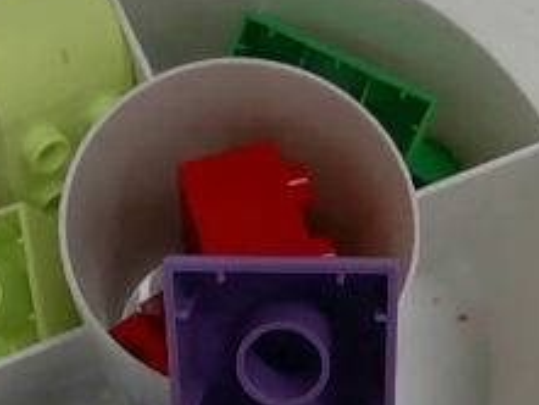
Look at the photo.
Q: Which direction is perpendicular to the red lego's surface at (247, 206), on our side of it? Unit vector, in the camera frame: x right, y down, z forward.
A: [0.06, -0.42, -0.91]
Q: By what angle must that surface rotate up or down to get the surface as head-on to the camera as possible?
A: Turn it down by 25°
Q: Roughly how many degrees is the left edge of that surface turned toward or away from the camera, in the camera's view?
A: Toward the camera by 2°
